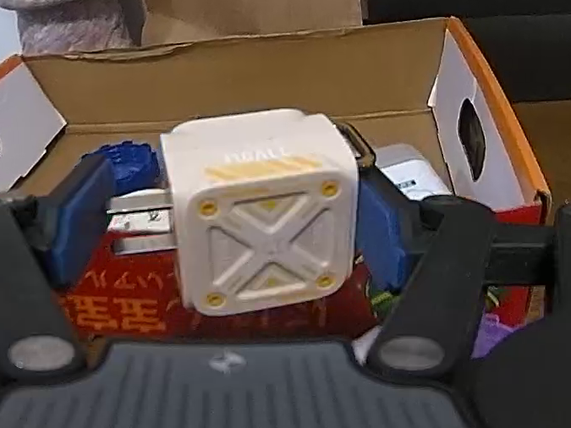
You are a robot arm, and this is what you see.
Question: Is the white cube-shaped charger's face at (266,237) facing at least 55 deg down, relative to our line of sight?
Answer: No.

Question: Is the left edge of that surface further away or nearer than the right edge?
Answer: Nearer.

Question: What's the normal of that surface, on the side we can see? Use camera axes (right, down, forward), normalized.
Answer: x=0.18, y=0.50, z=-0.85

